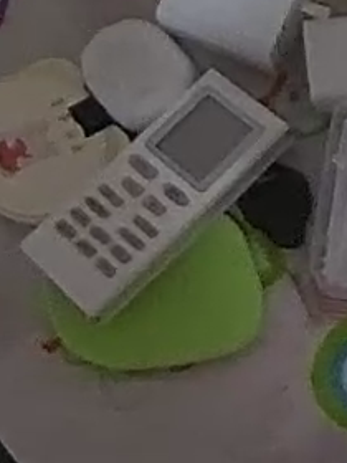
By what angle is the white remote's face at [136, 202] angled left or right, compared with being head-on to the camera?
19 degrees left
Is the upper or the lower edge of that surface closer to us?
Lower
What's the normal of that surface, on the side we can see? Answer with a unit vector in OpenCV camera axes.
[-0.28, -0.30, -0.91]
